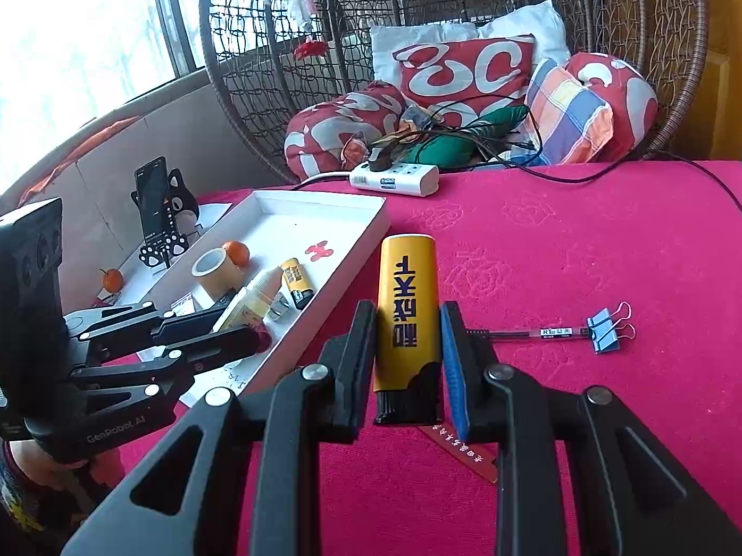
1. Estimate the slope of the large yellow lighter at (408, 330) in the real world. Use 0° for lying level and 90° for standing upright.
14°.
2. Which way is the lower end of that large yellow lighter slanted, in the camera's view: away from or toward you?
Toward.
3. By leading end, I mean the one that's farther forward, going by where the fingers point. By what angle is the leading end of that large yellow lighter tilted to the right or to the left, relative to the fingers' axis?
Left by 1°.
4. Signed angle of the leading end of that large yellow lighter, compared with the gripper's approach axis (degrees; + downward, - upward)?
-36
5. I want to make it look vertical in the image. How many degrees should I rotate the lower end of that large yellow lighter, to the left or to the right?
Turn it left by 1°.
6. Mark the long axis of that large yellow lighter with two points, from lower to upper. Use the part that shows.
(409, 425) and (407, 234)
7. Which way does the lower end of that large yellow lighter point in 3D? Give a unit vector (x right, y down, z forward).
x=-0.05, y=0.87, z=-0.49
